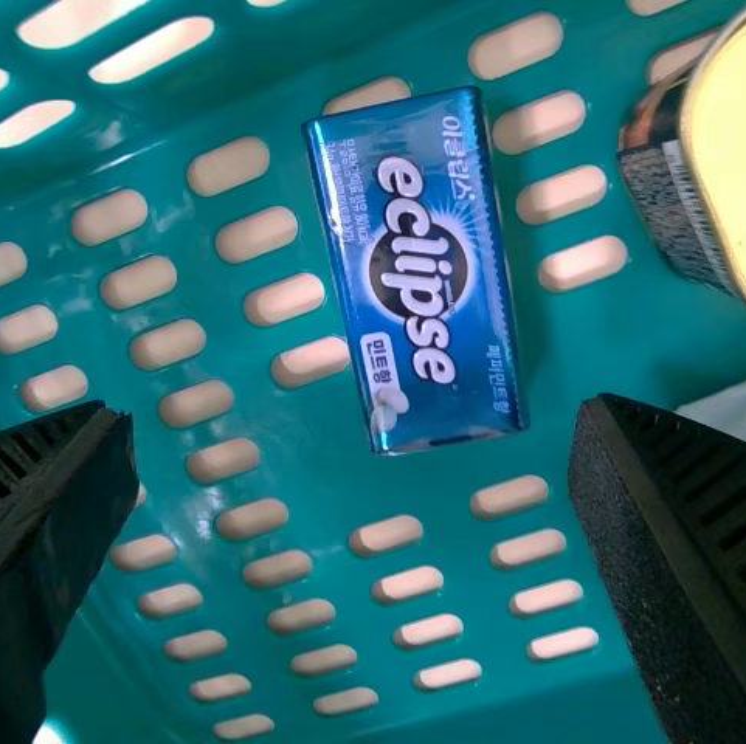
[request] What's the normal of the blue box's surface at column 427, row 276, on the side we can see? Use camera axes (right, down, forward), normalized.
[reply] (-0.08, 0.25, -0.96)
